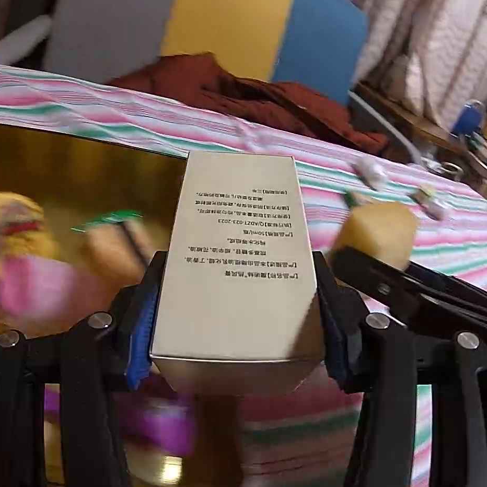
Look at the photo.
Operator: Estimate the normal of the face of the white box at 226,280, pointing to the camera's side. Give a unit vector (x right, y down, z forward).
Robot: [0.07, -0.60, -0.80]
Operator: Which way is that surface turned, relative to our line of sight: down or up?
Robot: up
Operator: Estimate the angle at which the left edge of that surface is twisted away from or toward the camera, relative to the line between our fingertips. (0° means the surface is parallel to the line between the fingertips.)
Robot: 3 degrees toward
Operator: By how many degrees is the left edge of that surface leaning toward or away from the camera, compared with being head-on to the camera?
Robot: 2 degrees toward
